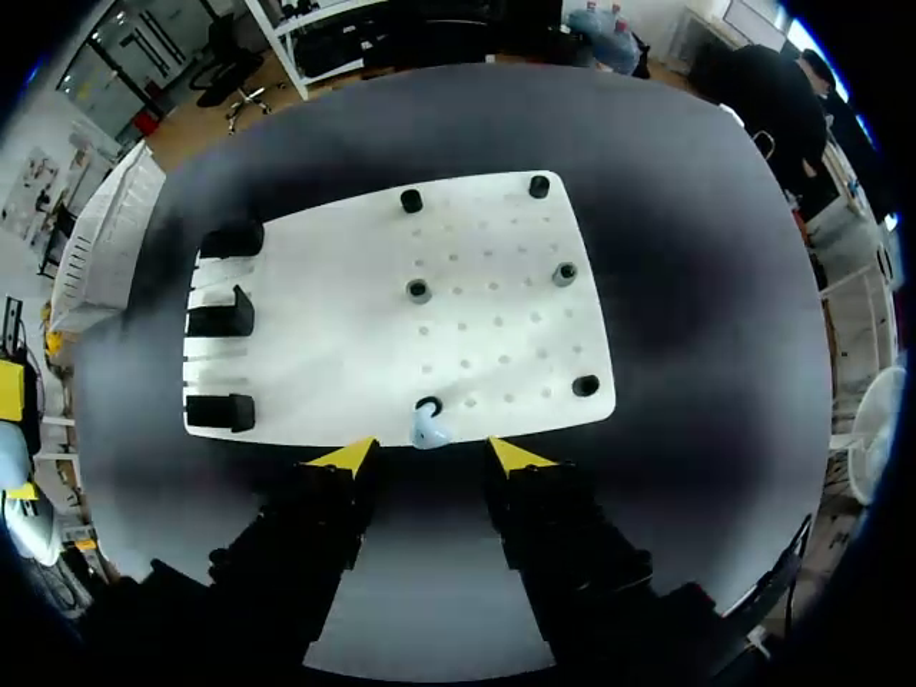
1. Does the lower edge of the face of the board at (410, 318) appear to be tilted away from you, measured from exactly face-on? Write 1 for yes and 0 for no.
0
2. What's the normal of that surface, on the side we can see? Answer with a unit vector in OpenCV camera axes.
x=-0.05, y=-0.17, z=-0.98
